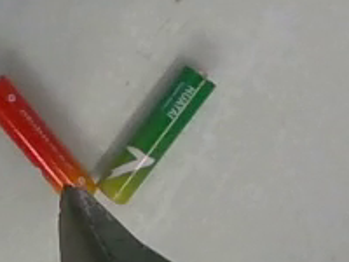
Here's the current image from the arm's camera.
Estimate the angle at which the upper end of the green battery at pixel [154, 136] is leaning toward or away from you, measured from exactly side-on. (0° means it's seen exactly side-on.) toward by 5°
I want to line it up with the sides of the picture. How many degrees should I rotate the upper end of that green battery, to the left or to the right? turn it left by 38°
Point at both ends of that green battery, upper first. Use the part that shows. [202, 75] and [107, 196]
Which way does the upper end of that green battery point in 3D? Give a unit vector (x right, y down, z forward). (0.61, -0.79, -0.07)
